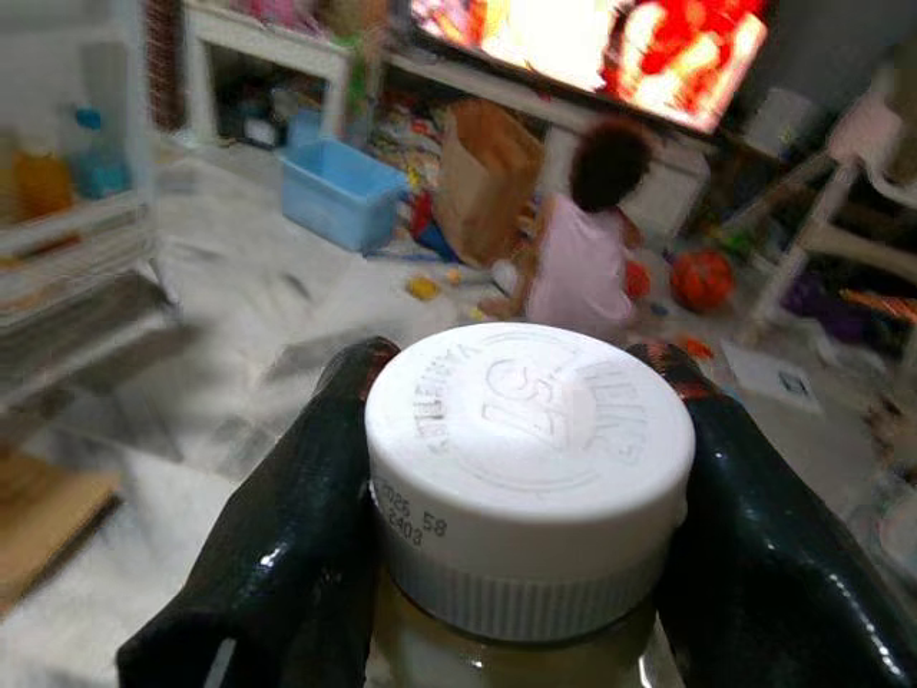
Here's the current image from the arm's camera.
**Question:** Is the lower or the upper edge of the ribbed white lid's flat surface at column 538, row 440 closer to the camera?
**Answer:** Lower

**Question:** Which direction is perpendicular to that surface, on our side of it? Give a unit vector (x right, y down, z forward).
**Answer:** x=0.04, y=-0.83, z=-0.56

